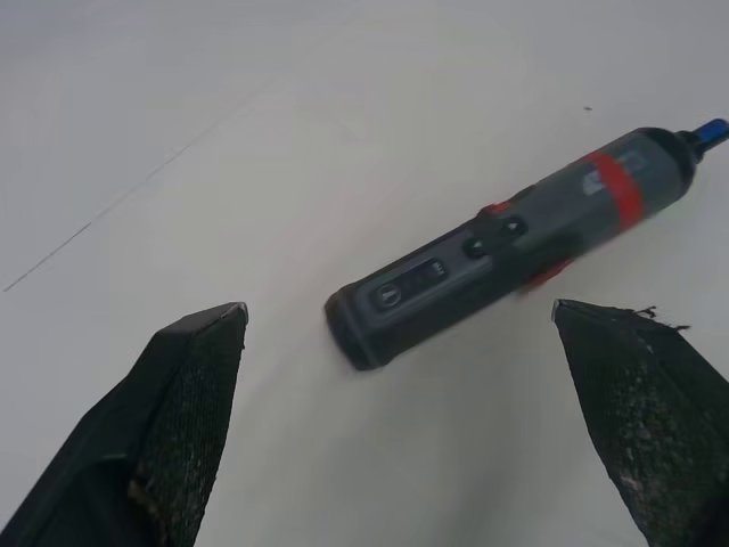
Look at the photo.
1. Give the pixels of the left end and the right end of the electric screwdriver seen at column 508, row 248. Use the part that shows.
column 337, row 344 and column 728, row 124
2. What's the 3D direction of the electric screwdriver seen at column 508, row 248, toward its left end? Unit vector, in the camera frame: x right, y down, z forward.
x=-0.87, y=0.49, z=-0.02
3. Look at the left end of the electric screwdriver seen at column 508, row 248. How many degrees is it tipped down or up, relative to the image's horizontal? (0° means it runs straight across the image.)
29° down
